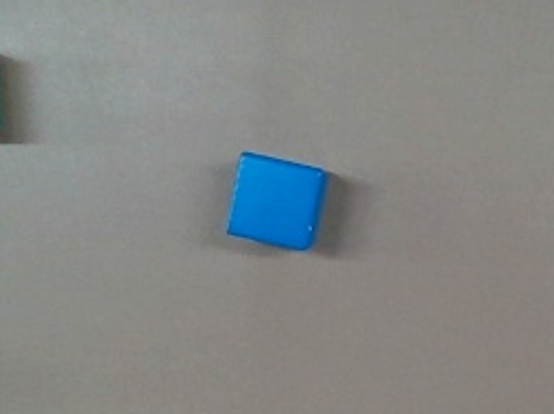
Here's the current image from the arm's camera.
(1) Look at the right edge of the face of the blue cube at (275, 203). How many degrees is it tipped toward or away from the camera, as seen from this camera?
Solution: Toward by 10°.
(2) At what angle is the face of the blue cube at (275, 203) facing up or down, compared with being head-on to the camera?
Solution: Down by 2°.
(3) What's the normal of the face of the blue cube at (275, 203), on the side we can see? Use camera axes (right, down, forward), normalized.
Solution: x=-0.17, y=0.04, z=-0.99
